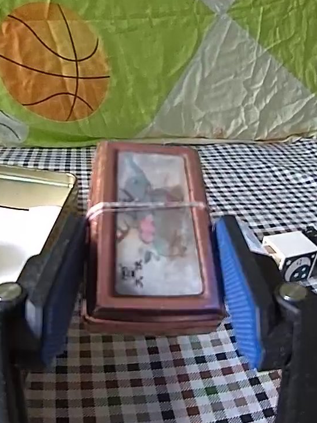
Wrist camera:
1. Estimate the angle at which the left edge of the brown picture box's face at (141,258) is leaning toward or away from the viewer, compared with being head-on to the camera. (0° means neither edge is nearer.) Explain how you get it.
Normal (right, down, forward): [0.12, -0.52, -0.85]
Result: Toward the viewer by 5°.
